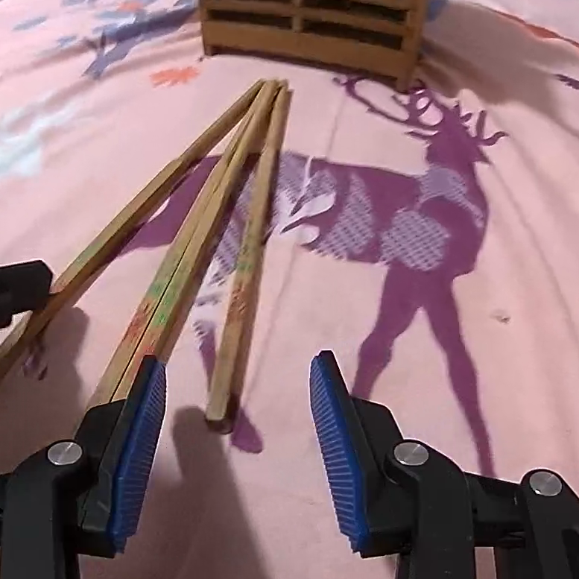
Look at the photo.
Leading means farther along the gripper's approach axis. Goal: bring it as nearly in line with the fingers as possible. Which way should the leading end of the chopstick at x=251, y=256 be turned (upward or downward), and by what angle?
Turn it down by 35 deg
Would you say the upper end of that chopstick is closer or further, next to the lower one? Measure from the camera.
Further
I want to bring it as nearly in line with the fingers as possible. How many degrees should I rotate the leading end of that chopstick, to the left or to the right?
Turn it left by 11 deg
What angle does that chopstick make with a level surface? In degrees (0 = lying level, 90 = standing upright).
0 deg
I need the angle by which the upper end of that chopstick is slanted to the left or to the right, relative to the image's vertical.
Right by 11 deg
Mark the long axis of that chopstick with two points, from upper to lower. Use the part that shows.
x=284, y=80 and x=217, y=430
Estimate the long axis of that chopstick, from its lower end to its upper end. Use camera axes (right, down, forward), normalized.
(0.10, -0.80, 0.59)
